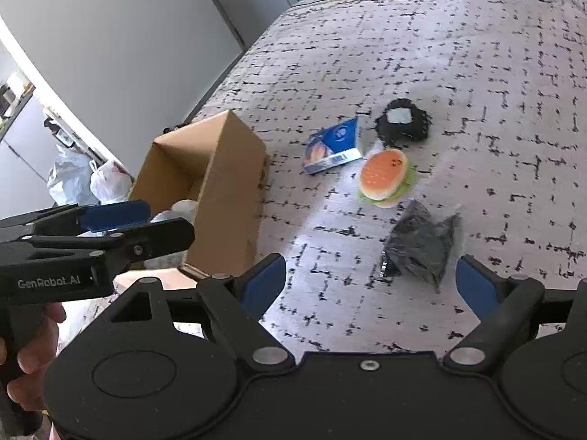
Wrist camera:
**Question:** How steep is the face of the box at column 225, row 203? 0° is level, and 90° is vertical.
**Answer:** 88 degrees

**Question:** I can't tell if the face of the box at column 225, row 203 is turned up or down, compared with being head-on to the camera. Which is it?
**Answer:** Up

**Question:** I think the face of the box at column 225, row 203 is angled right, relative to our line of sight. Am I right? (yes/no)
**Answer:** Yes

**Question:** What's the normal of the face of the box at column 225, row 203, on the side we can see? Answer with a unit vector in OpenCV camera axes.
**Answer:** [0.85, -0.16, -0.50]

